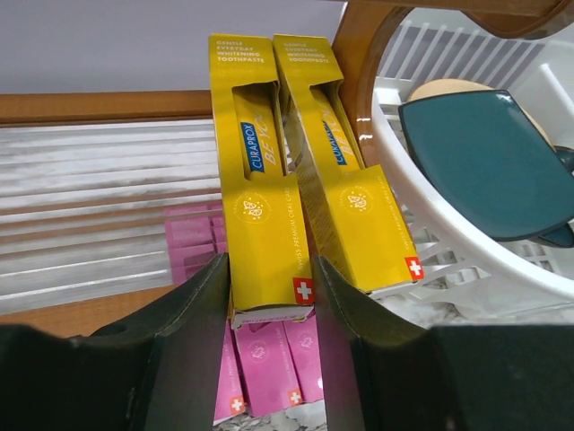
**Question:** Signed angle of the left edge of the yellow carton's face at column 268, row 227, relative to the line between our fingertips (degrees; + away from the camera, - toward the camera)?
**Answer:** -12

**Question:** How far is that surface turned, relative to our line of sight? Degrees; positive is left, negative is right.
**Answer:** -9

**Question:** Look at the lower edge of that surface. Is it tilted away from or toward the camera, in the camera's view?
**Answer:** toward

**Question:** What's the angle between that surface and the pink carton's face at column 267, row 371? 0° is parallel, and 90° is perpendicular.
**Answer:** 1 deg

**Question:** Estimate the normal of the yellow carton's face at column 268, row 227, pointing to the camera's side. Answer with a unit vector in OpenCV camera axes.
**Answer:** (0.19, -0.47, -0.86)

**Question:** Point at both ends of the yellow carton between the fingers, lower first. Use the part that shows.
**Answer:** column 275, row 322 and column 239, row 32

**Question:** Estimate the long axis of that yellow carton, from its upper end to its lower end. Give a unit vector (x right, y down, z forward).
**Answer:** (0.14, 0.87, -0.48)

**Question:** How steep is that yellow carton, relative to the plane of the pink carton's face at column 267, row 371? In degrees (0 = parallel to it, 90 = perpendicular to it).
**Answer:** 1 deg

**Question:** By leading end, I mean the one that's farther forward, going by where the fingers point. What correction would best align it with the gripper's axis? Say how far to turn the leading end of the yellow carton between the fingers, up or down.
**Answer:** turn it 12 deg down

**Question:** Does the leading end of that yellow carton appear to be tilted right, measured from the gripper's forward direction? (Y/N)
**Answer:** N

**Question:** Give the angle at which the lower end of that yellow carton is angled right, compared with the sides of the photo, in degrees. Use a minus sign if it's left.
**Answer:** 7

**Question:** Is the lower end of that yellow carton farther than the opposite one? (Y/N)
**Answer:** N

